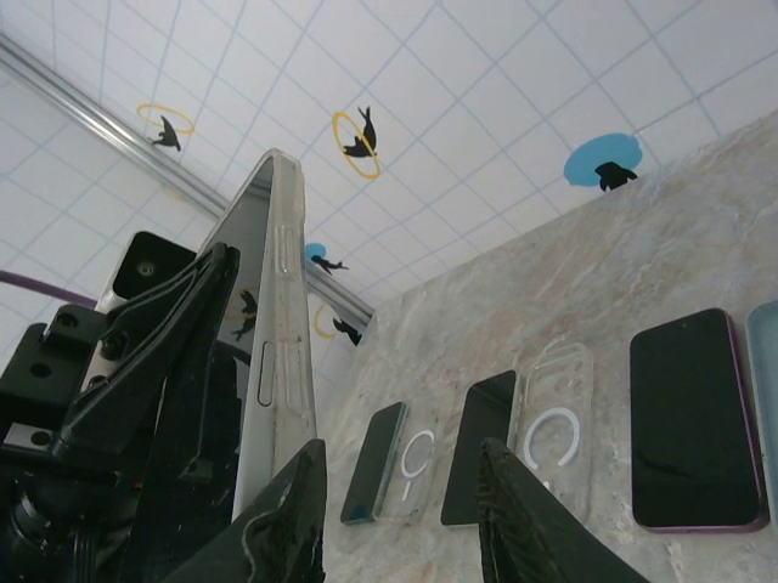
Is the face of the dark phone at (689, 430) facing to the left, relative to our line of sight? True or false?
true
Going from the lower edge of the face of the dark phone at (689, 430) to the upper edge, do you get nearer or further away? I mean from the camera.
further away
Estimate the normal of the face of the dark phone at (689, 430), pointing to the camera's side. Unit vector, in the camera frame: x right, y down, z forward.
x=-0.78, y=-0.56, z=-0.30
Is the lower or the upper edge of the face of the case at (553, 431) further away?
the upper edge
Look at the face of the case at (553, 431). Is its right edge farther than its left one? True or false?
false
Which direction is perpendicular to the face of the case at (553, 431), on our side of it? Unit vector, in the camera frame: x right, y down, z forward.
x=-0.76, y=-0.57, z=-0.31
